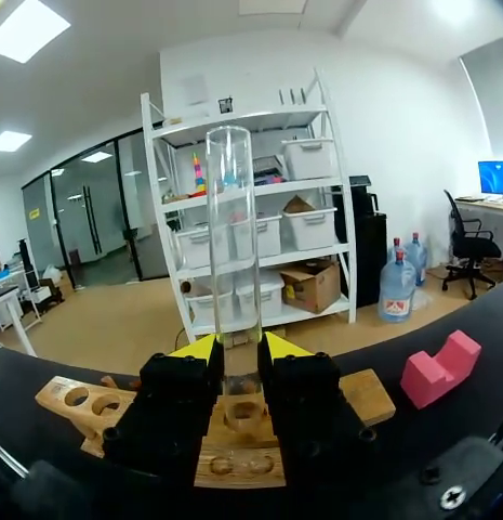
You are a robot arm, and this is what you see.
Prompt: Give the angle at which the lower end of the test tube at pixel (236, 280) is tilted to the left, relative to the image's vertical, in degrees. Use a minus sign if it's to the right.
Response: -3

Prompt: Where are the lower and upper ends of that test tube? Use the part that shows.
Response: (245, 433) and (231, 125)

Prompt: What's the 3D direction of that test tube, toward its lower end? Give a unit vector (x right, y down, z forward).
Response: x=0.05, y=0.99, z=-0.09

